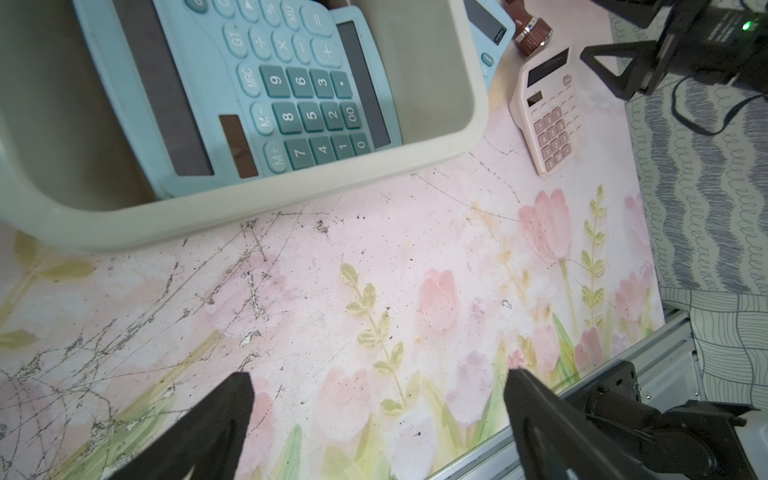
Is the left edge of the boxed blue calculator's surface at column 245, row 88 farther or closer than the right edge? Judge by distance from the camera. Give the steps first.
Normal (right, down, forward): [0.66, -0.14, -0.74]
Result: closer
